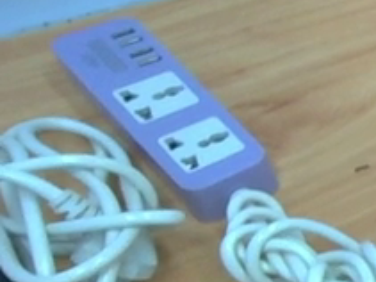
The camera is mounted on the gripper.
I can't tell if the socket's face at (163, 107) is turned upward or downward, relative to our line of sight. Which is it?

upward

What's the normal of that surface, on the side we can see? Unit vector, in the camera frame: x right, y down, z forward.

[-0.28, -0.66, -0.70]

